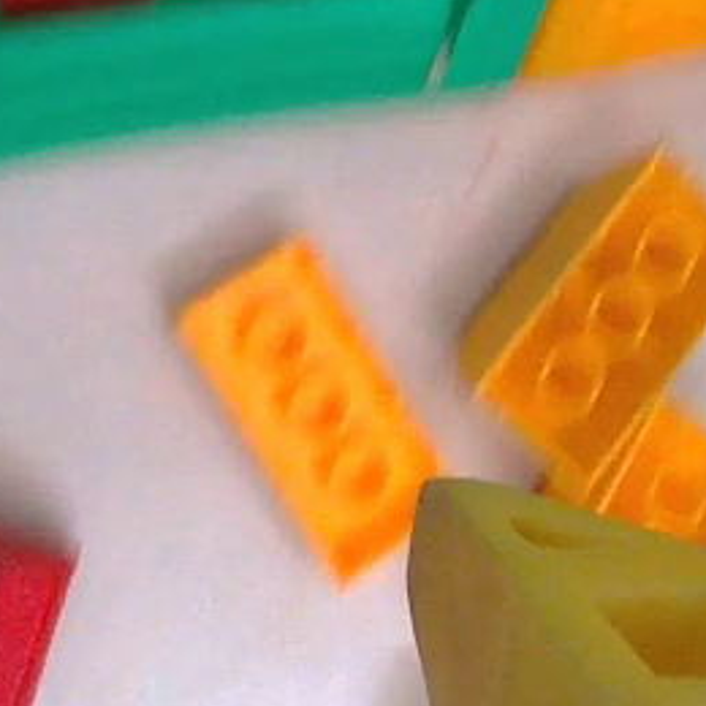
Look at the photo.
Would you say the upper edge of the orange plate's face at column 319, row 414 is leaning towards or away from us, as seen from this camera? Towards us.
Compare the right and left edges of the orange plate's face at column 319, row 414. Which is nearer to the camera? The left edge.
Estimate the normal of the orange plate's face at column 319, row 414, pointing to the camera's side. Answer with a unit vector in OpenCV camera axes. (0.31, 0.14, -0.94)
